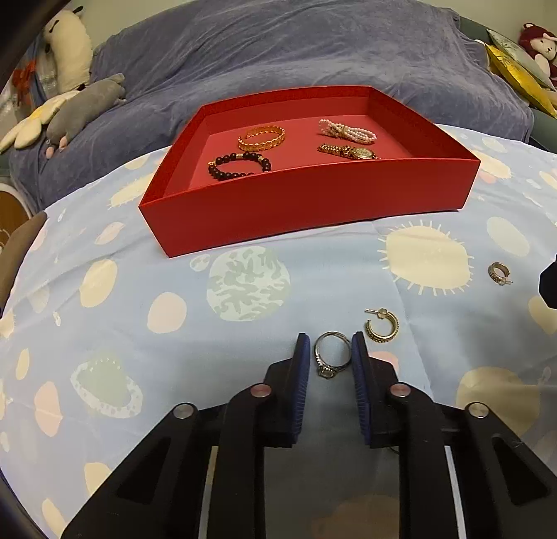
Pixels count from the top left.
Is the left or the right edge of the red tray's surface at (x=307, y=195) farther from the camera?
Right
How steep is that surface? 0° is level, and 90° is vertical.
89°
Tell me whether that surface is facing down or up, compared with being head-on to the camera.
Down
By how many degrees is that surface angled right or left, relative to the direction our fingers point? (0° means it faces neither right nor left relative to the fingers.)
18° right
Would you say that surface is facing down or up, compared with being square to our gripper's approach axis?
Down
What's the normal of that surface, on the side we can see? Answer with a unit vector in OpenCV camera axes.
(0.12, 0.77, -0.63)
